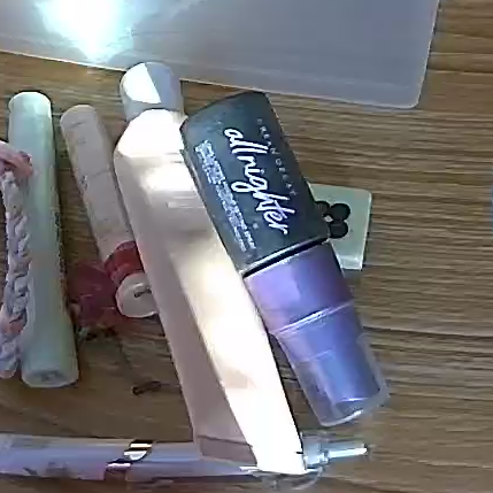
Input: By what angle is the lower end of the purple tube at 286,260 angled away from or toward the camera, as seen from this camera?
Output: toward by 4°
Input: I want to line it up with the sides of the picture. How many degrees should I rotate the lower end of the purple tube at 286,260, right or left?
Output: turn it left by 25°
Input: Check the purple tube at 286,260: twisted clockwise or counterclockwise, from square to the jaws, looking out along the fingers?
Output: counterclockwise
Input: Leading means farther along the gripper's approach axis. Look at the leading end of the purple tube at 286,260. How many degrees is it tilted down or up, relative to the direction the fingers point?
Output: up by 43°
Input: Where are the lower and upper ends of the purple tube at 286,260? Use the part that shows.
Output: 358,416 and 215,102
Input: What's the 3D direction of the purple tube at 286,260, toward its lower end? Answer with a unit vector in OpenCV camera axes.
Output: [0.39, 0.91, -0.11]
